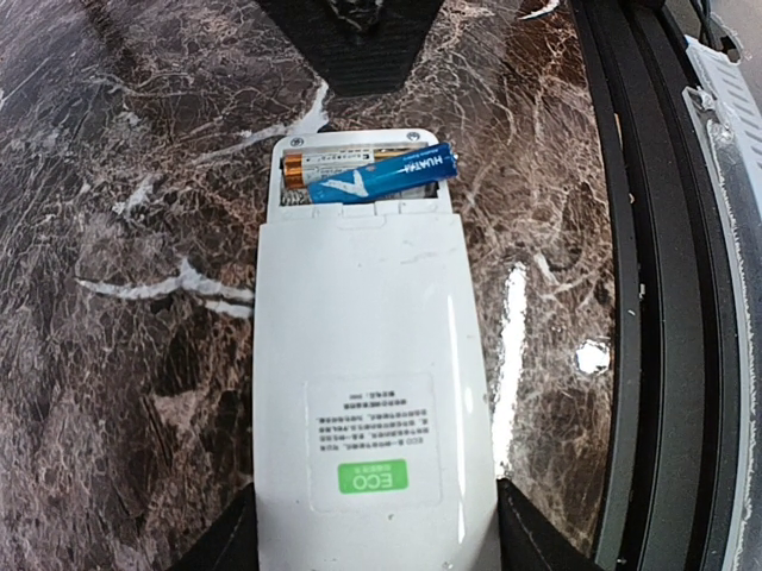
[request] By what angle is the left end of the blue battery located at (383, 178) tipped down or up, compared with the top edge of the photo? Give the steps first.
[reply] Ends: left (310, 199); right (455, 158)
Result: 16° down
